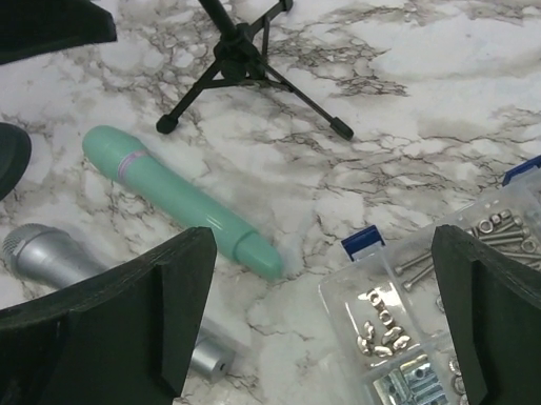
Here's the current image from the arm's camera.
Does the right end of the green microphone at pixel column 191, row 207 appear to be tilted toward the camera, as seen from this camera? yes
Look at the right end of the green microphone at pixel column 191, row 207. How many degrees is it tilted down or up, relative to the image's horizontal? down by 35°
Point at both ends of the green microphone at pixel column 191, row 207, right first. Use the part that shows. column 283, row 271 and column 86, row 133
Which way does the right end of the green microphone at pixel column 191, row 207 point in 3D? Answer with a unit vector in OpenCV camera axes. (0.75, 0.47, -0.47)
